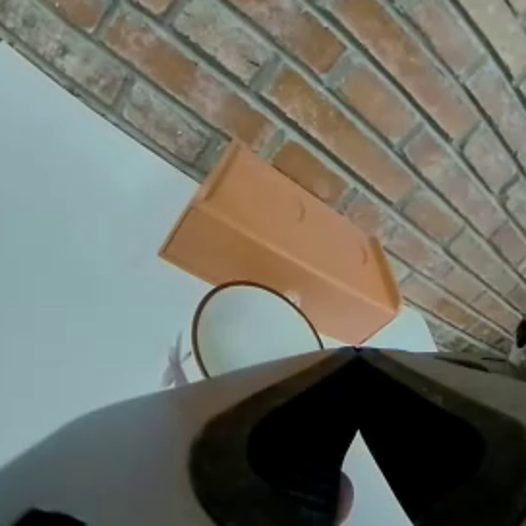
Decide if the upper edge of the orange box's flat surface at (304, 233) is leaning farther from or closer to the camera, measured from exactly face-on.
Farther from the camera
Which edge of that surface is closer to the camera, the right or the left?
The left edge
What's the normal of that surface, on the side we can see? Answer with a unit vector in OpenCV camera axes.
[0.54, -0.57, -0.62]
